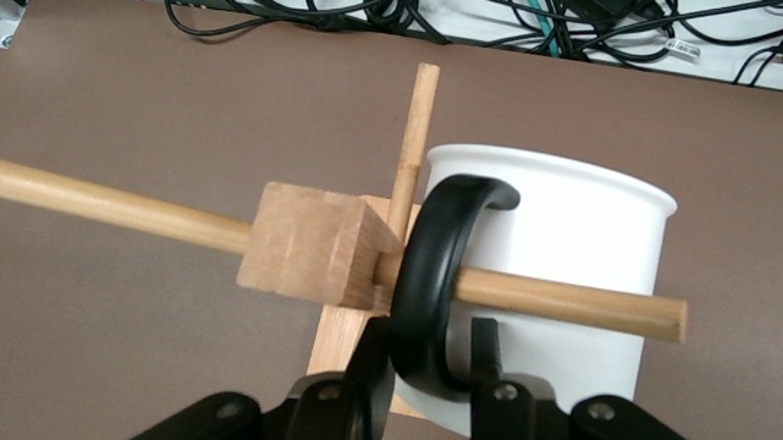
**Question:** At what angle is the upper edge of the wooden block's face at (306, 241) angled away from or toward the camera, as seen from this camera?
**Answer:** 5° away

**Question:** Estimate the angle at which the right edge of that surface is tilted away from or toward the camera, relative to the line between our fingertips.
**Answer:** 0°

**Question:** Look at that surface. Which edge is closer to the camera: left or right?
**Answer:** right

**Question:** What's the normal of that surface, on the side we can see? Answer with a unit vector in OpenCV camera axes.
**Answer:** [-0.13, -0.12, -0.98]

